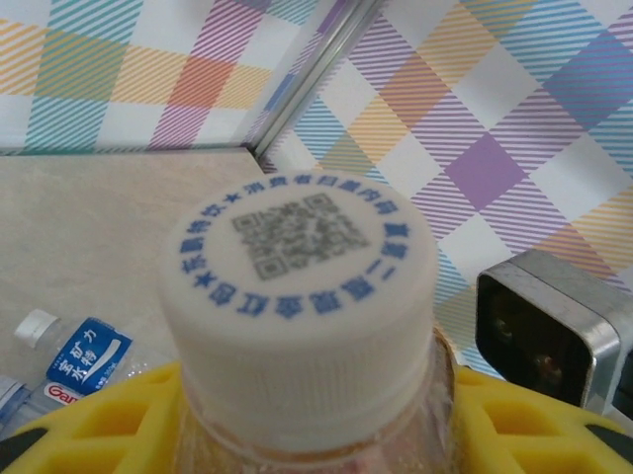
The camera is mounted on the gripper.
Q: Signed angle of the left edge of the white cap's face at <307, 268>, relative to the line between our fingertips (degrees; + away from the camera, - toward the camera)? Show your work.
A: Normal (right, down, forward): x=-0.06, y=-0.75, z=-0.66
Line between the fingertips: x=1.00, y=-0.01, z=0.01
Result: 4
